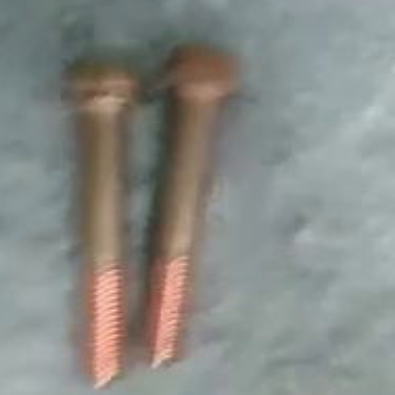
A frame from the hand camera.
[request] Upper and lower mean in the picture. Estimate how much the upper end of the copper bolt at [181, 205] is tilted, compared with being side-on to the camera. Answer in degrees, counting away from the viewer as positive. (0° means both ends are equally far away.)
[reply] -4
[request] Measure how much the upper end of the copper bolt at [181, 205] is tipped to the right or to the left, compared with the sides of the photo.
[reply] to the right by 8 degrees
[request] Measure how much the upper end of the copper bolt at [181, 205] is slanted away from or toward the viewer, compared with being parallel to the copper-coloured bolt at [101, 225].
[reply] toward the viewer by 3 degrees
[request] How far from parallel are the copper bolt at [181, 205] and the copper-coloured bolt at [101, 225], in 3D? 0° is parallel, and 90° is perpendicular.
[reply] 8 degrees
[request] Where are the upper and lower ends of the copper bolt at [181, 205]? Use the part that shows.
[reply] [203, 46] and [159, 367]
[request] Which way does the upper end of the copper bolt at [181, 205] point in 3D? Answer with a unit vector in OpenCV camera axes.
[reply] x=0.13, y=-0.99, z=-0.06
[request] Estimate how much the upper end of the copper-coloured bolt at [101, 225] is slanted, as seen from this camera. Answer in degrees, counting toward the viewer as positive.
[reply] 2
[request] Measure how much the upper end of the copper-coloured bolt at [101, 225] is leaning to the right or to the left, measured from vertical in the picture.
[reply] to the left by 1 degree
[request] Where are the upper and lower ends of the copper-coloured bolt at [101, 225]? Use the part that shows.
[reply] [99, 63] and [103, 387]
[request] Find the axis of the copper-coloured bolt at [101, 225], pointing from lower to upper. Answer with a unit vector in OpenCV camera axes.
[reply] x=0.00, y=-1.00, z=-0.01
